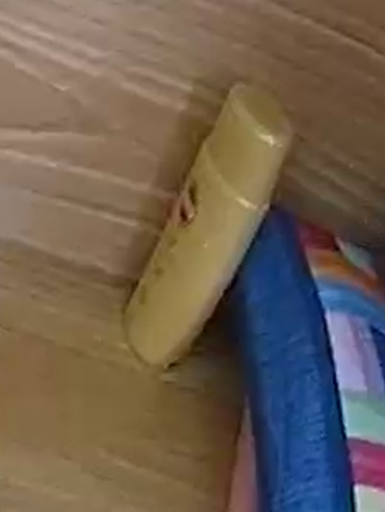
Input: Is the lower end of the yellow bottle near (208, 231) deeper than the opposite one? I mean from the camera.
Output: Yes.
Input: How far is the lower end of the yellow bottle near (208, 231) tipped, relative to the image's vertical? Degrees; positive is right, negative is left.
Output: -26
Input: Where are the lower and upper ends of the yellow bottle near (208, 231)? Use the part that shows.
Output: (140, 362) and (268, 95)
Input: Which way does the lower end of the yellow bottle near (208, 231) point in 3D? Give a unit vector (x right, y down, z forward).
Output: x=-0.43, y=0.78, z=0.46
